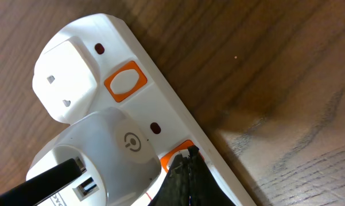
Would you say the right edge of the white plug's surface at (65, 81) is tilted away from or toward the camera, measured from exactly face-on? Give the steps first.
Normal (right, down, forward): [-0.37, 0.19, -0.91]
Result: toward the camera
